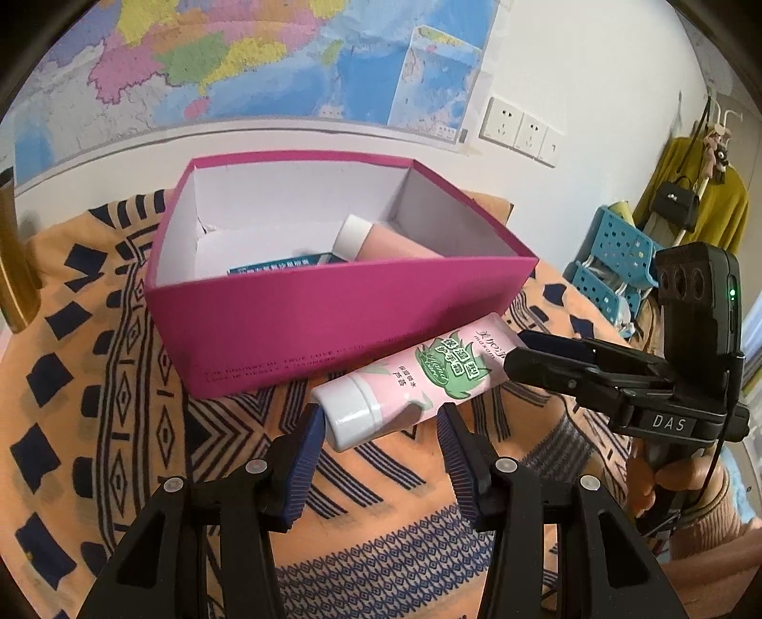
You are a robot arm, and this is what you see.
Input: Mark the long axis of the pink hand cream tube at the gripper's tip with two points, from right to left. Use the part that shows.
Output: 517,333 and 321,425
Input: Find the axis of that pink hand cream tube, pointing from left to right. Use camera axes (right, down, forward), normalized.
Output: [0.82, -0.22, 0.53]
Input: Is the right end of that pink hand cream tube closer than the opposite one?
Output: nope
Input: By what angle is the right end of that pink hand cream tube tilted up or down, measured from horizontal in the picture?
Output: 25° up
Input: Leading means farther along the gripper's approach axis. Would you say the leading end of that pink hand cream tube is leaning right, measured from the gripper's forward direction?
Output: yep
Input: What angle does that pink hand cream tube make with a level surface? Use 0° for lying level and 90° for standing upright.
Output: 1°
